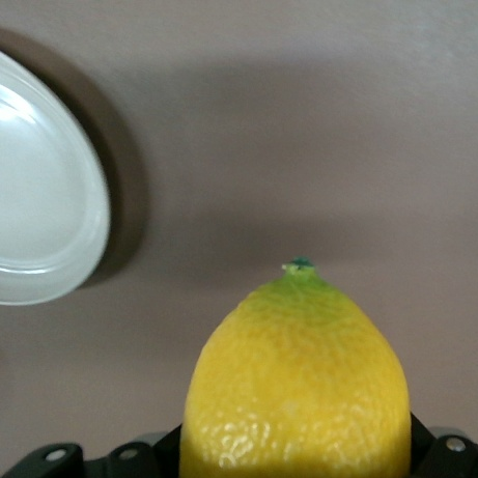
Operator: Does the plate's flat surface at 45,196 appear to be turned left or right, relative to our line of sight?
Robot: left
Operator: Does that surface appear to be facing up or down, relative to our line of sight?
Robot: down
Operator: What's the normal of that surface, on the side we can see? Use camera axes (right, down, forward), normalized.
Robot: [-0.30, 0.35, -0.89]
